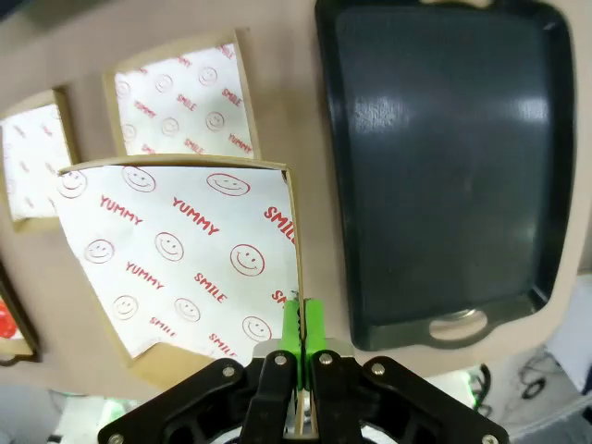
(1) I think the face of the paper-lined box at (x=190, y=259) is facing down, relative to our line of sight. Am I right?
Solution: Yes.
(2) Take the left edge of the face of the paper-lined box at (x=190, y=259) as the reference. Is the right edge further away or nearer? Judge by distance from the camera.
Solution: Nearer.
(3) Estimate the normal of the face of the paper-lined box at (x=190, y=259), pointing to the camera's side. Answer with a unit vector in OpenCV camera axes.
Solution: [-0.14, 0.40, -0.90]
